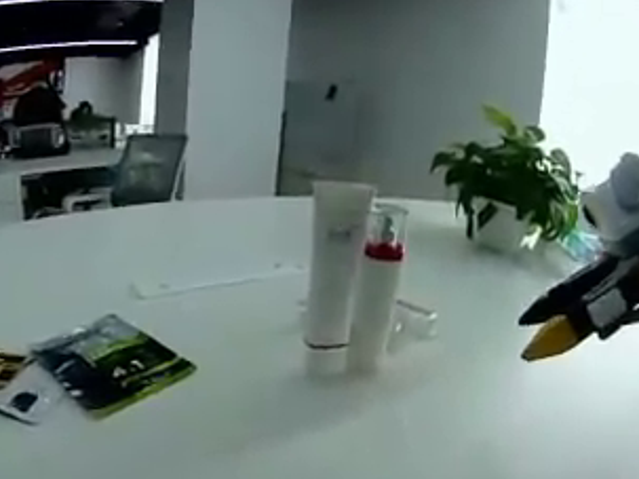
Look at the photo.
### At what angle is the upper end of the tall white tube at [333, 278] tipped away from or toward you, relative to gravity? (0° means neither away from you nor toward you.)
2 degrees away from me

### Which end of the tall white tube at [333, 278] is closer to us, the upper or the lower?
The upper end

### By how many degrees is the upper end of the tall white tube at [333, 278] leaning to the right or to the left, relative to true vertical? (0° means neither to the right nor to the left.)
0 degrees

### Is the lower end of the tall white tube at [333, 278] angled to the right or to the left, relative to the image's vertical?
To the left

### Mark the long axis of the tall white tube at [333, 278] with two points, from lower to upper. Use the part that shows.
[318, 374] and [345, 181]

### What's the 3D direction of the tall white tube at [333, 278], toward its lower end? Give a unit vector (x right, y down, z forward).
(-0.12, 0.97, 0.22)

